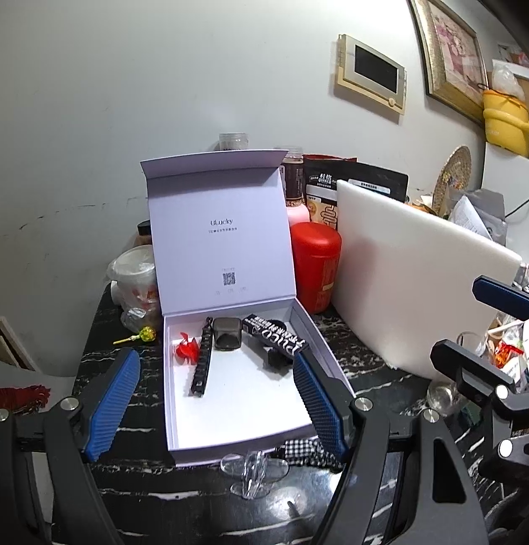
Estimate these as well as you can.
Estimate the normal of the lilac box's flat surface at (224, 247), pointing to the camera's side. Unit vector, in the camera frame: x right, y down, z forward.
[0.28, 0.03, -0.96]
